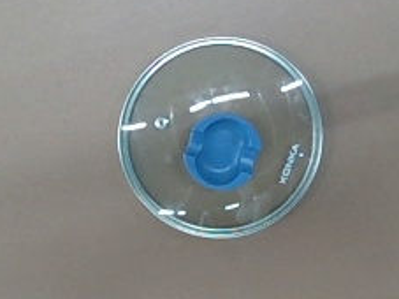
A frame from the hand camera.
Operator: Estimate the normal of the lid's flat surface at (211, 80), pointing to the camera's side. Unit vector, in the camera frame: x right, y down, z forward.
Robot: [0.01, 0.19, -0.98]
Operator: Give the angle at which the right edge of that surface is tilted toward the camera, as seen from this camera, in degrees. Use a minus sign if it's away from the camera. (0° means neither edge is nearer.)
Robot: -2
